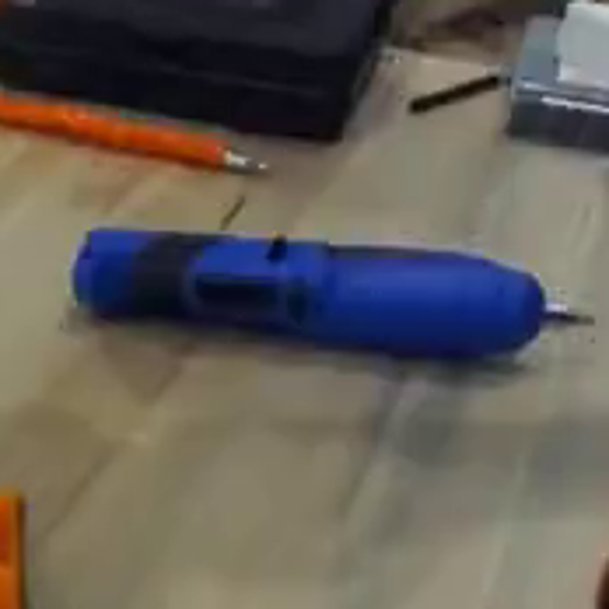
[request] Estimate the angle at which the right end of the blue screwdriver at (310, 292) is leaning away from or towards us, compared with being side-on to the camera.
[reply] 2 degrees away
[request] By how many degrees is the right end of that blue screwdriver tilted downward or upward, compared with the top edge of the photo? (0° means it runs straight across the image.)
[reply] 6 degrees down
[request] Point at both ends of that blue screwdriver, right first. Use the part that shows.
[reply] (568, 320) and (72, 267)
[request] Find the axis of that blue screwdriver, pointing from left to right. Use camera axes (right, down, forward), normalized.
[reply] x=0.99, y=0.12, z=0.03
